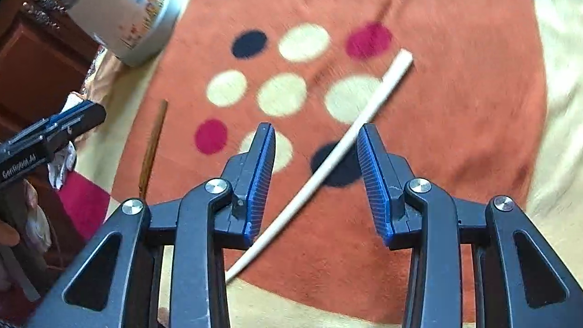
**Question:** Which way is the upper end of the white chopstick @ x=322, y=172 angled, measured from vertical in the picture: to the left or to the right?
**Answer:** right

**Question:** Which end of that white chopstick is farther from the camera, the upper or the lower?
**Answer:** lower

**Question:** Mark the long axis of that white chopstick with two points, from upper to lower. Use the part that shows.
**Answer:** x=410, y=52 and x=225, y=280

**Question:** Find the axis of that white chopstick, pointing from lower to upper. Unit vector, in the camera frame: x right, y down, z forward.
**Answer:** (0.61, -0.77, -0.15)

